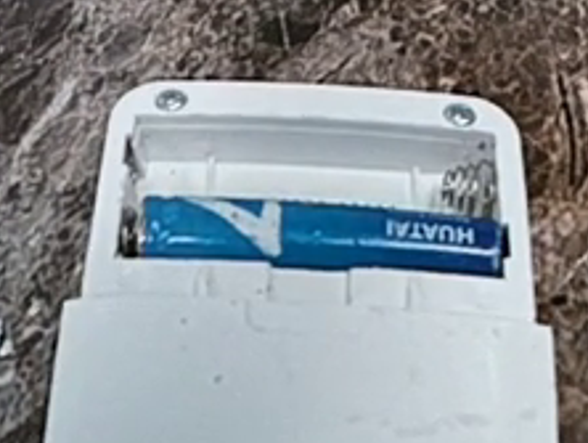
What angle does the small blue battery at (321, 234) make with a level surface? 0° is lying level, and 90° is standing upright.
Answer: 11 deg
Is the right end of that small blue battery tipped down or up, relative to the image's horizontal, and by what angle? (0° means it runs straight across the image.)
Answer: down by 4 deg
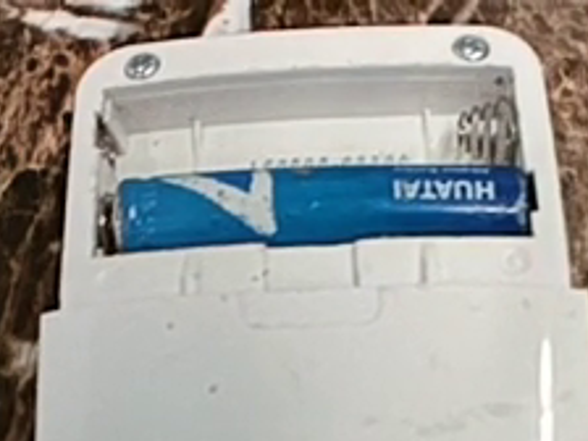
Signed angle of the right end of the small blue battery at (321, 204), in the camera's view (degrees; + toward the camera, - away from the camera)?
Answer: 0
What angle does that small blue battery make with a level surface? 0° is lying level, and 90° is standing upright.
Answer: 2 deg
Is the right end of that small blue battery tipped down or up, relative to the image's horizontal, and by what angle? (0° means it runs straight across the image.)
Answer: up by 3 deg
